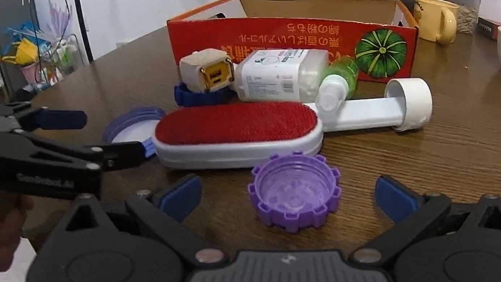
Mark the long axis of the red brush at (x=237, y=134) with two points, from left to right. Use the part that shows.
(x=153, y=146) and (x=321, y=121)
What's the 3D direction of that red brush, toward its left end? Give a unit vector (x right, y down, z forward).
x=-0.99, y=0.15, z=0.08
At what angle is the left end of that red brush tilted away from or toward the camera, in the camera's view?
8° away from the camera
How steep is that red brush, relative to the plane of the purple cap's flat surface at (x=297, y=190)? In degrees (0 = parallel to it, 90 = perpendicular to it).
1°
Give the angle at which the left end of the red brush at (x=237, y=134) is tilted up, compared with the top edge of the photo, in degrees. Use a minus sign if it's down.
-8
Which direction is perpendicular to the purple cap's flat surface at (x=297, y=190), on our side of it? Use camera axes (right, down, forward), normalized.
x=-0.15, y=-0.77, z=-0.62
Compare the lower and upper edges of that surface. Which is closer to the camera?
the lower edge
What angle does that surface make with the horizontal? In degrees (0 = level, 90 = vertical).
2°
